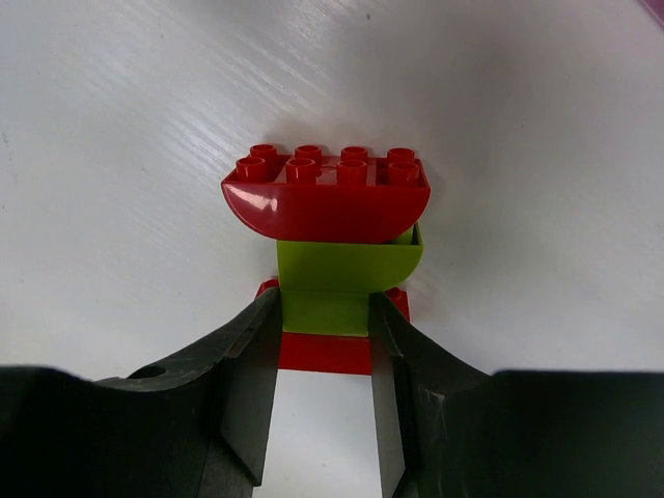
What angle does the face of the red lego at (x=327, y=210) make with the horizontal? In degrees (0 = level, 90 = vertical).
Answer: 3 degrees
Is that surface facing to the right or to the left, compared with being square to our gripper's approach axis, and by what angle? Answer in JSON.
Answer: {"direction": "left", "degrees": 1}
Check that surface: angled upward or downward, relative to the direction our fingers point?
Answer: up
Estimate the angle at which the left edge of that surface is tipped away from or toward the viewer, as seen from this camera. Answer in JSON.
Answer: {"direction": "away", "degrees": 4}
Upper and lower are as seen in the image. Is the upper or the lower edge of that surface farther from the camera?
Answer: lower
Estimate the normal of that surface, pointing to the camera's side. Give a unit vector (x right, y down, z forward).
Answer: x=-0.05, y=0.50, z=-0.87
